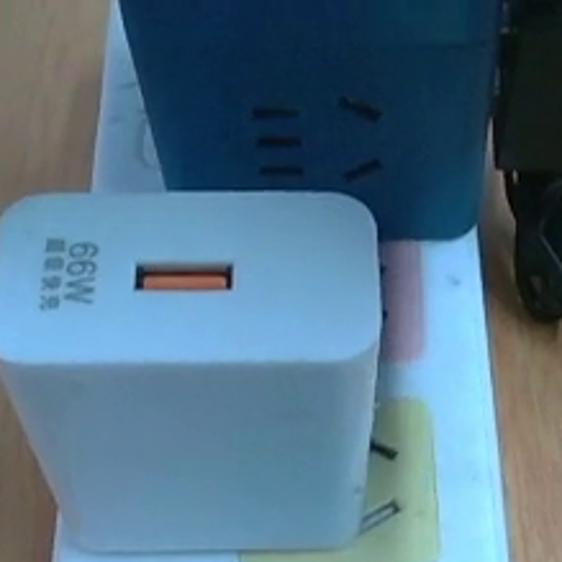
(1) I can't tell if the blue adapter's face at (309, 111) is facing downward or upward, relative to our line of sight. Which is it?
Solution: downward
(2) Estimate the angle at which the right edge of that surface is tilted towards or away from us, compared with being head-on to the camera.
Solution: away from us by 2°
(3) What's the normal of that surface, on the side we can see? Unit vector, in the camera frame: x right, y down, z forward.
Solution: x=0.02, y=0.76, z=-0.65
